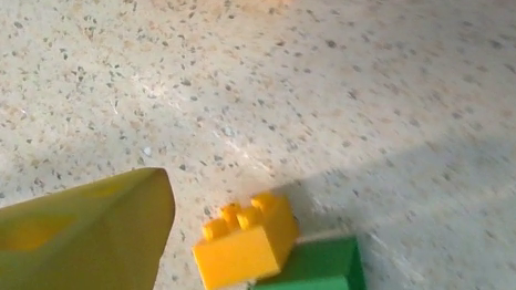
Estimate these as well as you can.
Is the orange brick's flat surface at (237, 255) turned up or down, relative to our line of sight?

Down.

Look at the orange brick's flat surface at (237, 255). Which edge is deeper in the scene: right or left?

The left edge.

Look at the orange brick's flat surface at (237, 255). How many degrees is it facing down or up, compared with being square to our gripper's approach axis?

27 degrees up.

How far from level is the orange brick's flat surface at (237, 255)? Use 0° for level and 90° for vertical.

2 degrees.

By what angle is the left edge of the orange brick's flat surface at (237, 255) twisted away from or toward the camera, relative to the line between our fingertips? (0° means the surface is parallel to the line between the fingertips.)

7 degrees away from the camera.

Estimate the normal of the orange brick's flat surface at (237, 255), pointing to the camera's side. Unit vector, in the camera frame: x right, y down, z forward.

[-0.34, 0.24, -0.91]

